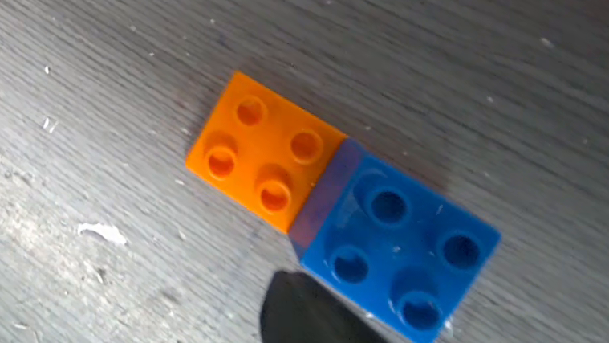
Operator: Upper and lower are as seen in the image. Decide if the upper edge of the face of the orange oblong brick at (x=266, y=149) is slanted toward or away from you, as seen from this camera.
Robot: Toward.
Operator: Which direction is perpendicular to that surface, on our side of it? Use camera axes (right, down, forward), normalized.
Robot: (0.16, 0.24, -0.96)
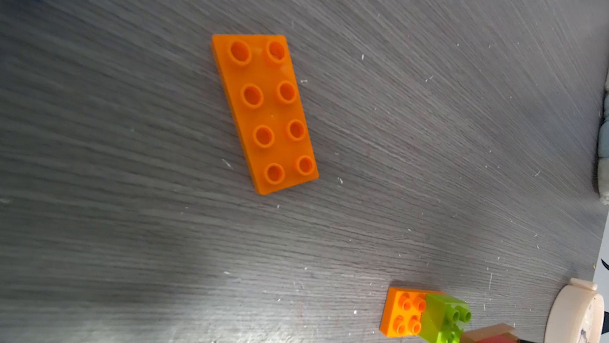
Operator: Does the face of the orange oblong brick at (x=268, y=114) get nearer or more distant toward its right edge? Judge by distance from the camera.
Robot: More distant.
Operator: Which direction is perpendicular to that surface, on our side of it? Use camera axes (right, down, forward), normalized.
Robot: (0.36, -0.02, -0.93)
